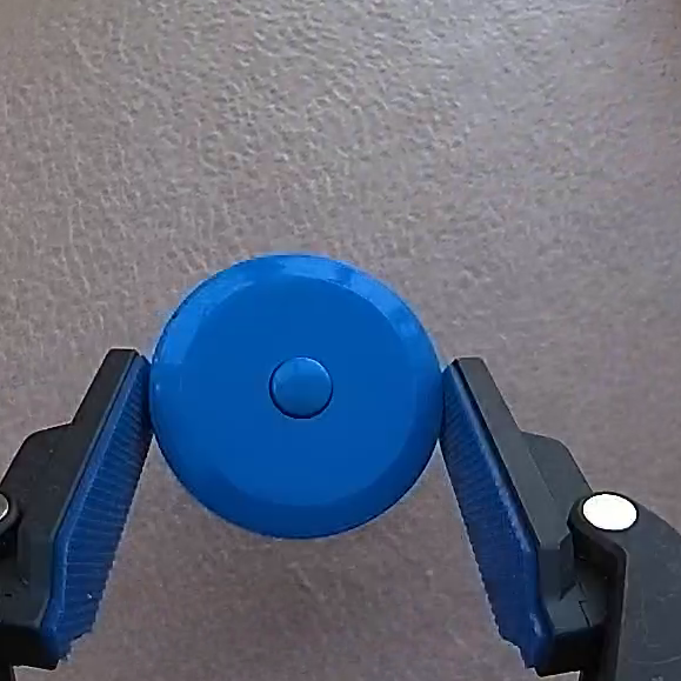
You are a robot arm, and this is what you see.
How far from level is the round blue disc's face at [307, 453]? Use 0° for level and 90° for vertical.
9 degrees
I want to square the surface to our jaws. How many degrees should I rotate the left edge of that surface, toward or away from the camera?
turn it 3 degrees away from the camera
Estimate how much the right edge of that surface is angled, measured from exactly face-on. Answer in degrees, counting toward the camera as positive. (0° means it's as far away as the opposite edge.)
-5
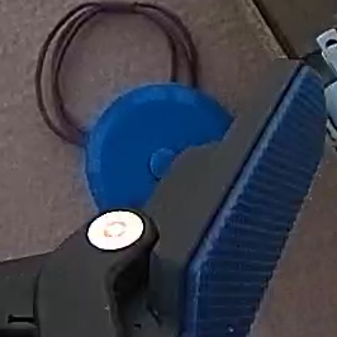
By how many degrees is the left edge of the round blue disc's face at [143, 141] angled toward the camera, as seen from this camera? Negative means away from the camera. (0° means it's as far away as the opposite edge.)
-16
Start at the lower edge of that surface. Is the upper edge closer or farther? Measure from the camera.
farther
